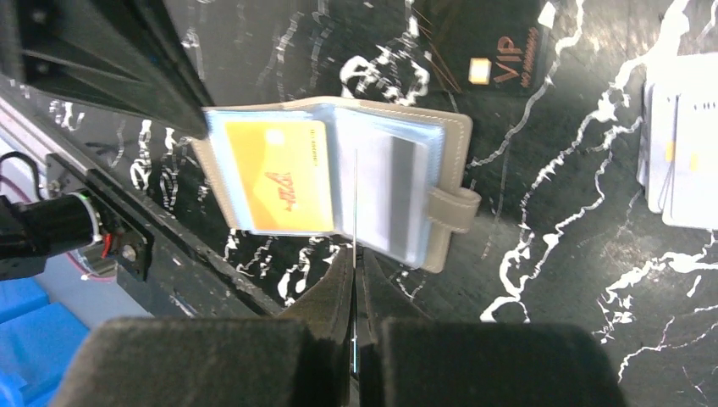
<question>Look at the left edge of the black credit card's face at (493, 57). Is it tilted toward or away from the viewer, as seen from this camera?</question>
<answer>Away from the viewer.</answer>
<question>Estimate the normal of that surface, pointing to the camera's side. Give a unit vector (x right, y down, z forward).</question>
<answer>[-0.46, 0.21, -0.86]</answer>
